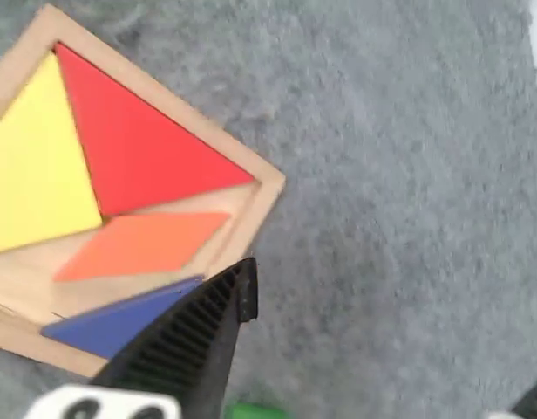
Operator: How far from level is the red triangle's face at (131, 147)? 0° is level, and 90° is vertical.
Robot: 3 degrees
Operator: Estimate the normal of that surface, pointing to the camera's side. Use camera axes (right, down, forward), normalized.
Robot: (0.36, 0.09, -0.93)
